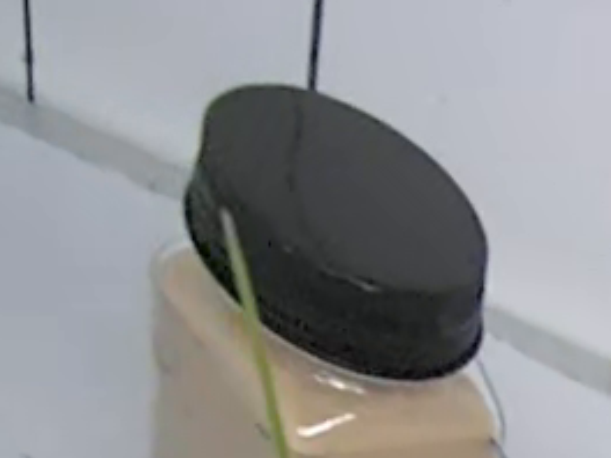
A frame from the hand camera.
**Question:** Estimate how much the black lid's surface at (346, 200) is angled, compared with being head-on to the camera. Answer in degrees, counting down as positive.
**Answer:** -49

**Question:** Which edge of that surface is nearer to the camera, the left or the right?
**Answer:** Left

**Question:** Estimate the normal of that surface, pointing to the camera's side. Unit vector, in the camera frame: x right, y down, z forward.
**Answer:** [0.23, -0.73, -0.64]

